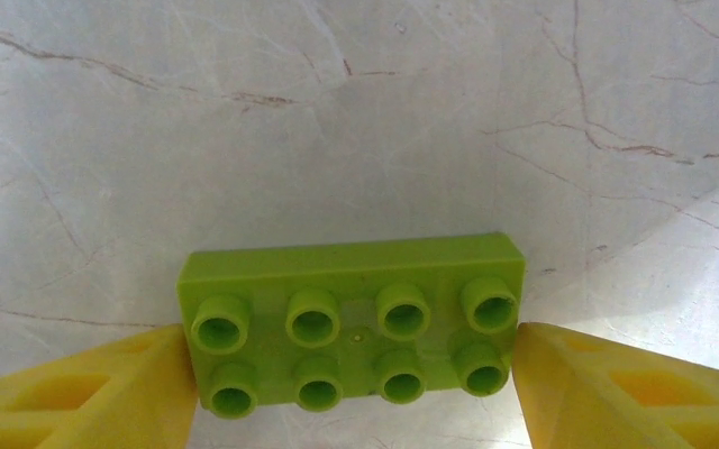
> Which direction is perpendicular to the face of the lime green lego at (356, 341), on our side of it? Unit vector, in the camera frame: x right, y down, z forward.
[0.09, 0.45, -0.89]
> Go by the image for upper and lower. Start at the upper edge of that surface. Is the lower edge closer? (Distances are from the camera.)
no
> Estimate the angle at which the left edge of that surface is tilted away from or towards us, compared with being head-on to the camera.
7 degrees towards
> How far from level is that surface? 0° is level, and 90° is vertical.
1 degree
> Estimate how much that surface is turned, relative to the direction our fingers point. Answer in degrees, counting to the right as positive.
5
